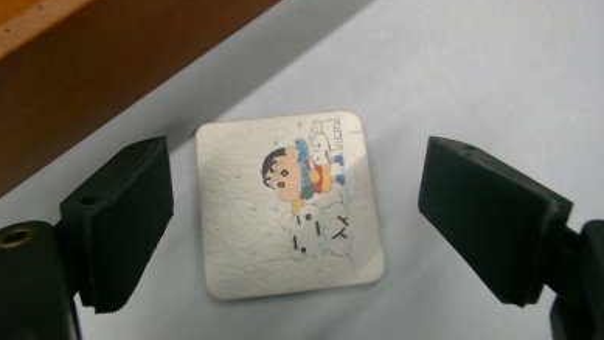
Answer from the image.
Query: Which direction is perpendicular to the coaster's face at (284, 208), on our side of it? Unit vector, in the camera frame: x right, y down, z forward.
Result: [0.10, -0.16, -0.98]
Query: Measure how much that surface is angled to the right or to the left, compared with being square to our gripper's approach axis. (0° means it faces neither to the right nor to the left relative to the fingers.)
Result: To the right by 2°.
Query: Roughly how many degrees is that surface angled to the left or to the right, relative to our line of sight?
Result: To the right by 3°.
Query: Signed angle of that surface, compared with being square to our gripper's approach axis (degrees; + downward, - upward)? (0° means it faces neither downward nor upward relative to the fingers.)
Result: -30
